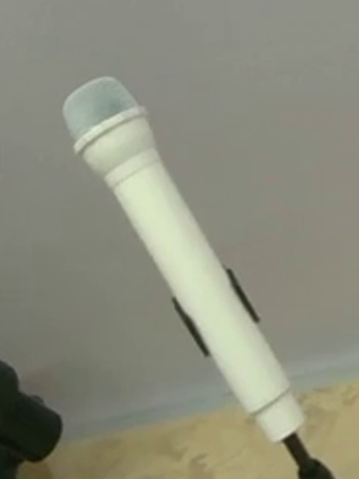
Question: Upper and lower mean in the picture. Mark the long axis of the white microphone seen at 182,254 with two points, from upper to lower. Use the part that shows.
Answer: 84,85 and 289,437

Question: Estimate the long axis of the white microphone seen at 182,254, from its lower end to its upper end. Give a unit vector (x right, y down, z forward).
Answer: [-0.52, -0.86, 0.01]

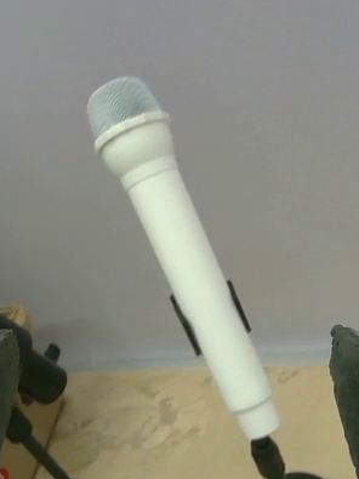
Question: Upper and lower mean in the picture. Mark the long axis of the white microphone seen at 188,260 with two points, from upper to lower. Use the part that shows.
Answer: 111,80 and 263,437

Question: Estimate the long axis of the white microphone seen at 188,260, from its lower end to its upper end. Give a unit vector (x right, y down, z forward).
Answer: [-0.39, -0.92, -0.01]

